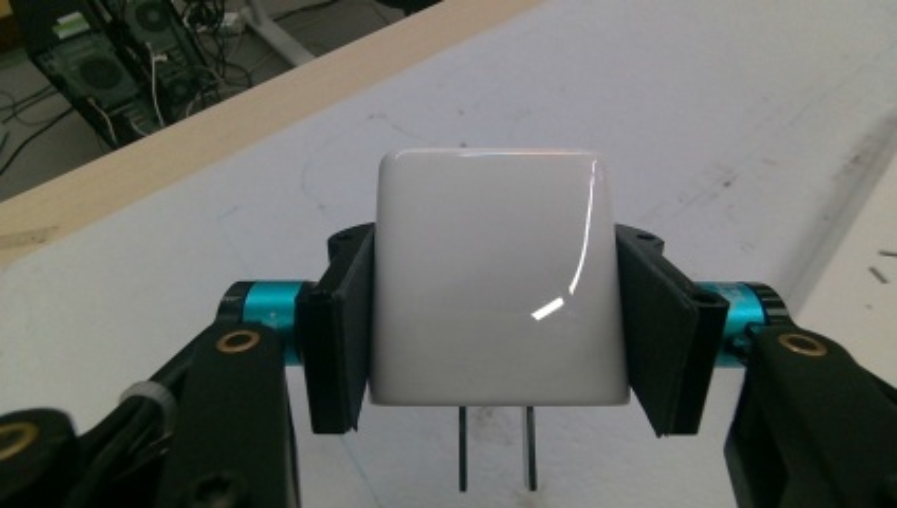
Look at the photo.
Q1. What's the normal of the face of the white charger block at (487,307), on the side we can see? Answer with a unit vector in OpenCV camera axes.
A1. (-0.02, -0.21, -0.98)

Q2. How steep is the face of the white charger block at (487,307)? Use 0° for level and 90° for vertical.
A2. 22 deg.

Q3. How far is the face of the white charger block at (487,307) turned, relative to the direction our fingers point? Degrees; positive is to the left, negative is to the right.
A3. 1

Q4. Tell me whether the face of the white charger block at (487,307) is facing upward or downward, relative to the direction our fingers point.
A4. Up.

